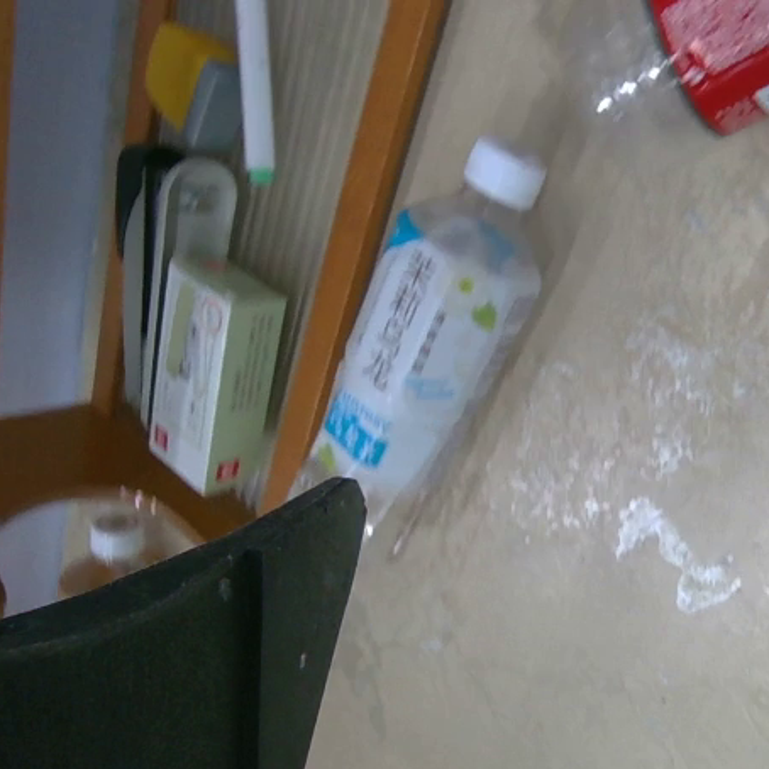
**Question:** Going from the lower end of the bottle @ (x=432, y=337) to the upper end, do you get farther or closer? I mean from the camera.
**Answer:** closer

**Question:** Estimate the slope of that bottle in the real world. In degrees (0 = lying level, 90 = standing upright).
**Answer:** 5°

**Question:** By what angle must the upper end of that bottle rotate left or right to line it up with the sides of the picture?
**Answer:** turn it 24° left

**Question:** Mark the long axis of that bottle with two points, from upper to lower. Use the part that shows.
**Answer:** (x=518, y=150) and (x=348, y=524)

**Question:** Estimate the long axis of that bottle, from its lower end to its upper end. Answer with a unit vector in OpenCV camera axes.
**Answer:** [0.36, -0.83, -0.43]

